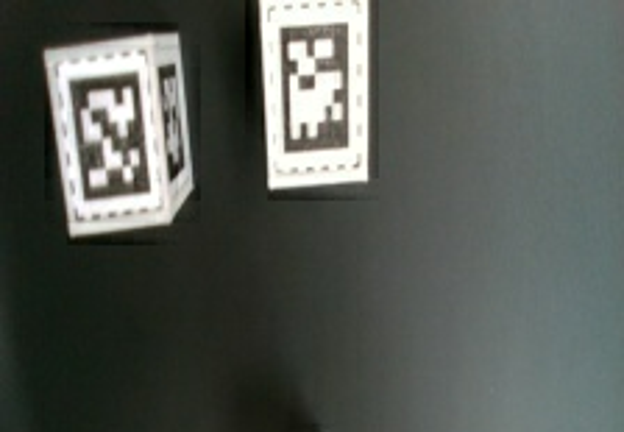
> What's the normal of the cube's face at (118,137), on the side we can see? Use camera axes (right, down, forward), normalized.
[0.04, 0.21, -0.98]
